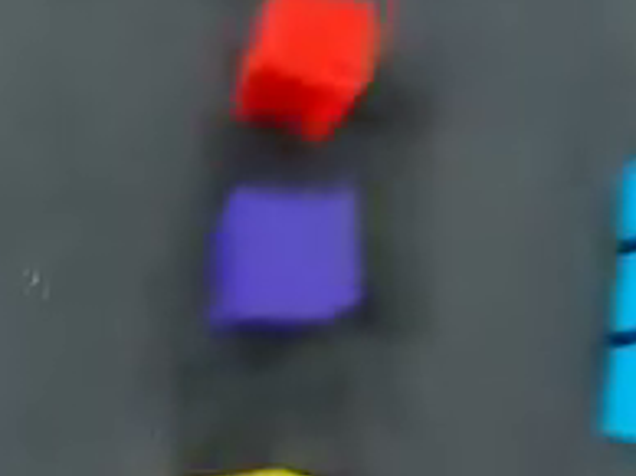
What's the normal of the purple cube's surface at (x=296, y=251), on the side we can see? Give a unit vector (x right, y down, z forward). x=0.30, y=-0.26, z=-0.92
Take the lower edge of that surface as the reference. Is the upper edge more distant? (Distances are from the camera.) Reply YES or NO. YES
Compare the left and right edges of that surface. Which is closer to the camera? the left edge
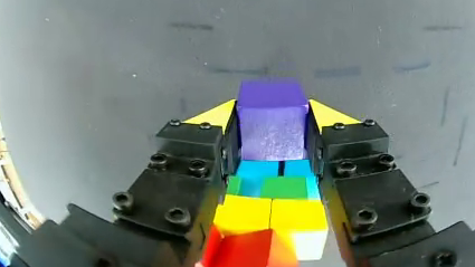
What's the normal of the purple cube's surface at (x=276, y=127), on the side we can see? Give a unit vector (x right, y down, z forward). x=-0.10, y=0.64, z=-0.76
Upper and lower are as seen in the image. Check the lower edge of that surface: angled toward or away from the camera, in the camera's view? away from the camera
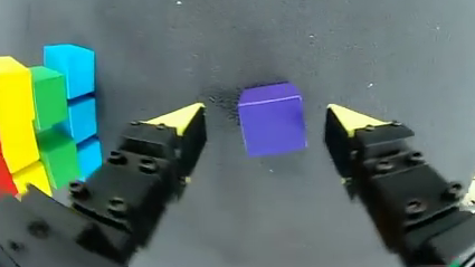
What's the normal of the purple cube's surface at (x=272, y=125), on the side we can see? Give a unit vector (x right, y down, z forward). x=-0.12, y=0.42, z=-0.90
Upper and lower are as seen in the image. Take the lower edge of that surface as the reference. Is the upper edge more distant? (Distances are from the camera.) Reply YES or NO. NO
